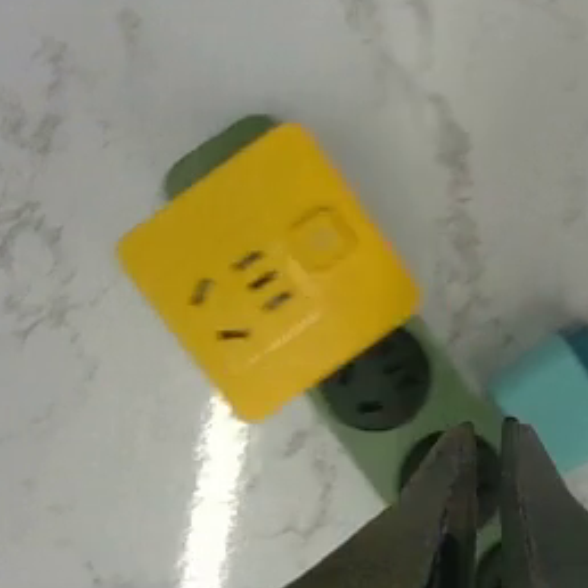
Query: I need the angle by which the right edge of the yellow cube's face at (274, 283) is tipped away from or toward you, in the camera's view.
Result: toward me by 8 degrees
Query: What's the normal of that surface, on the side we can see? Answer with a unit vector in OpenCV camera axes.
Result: (-0.11, 0.05, -0.99)
